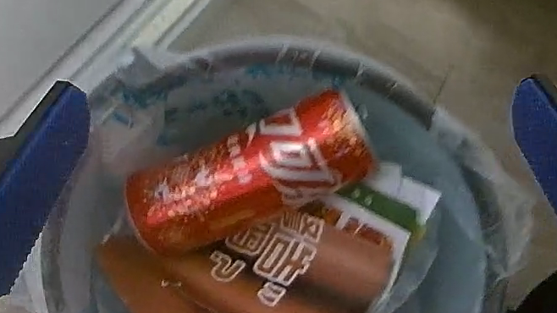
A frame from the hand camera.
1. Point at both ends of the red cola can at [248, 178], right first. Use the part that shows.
[361, 123] and [132, 226]
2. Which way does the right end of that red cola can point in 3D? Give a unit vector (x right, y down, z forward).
x=0.88, y=-0.44, z=-0.19
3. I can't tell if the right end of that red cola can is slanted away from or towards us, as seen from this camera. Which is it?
towards
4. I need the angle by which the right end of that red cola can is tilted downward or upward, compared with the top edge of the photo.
up by 24°
